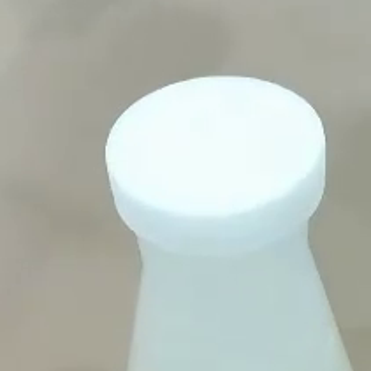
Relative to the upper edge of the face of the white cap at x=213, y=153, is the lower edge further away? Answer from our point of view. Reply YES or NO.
NO
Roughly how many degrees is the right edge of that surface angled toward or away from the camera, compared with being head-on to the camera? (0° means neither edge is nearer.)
7° toward.
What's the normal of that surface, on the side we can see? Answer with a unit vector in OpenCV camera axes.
[-0.12, -0.68, -0.72]
